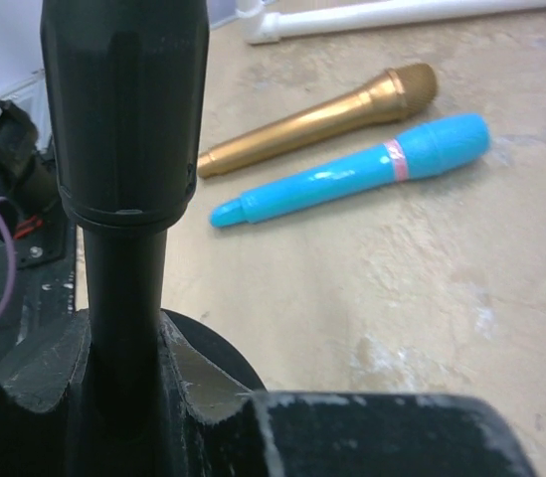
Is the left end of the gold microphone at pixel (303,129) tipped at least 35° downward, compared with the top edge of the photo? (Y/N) N
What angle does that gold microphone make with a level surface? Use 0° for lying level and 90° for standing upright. 6°
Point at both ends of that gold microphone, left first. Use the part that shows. (196,169) and (436,79)
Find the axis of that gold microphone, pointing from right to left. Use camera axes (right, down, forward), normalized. (-0.95, 0.28, 0.13)
